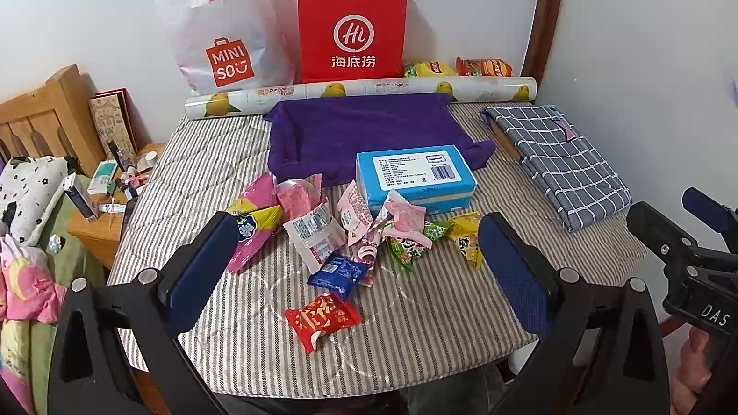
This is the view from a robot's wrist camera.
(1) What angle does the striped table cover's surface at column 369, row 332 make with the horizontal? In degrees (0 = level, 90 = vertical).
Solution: 0°
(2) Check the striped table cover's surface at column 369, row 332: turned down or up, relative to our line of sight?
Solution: up
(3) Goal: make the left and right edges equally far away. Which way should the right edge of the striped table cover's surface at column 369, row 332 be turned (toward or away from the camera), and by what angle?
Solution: turn it toward the camera by 4°
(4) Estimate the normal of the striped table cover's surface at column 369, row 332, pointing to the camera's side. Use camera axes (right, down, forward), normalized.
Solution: [0.06, -0.63, -0.77]
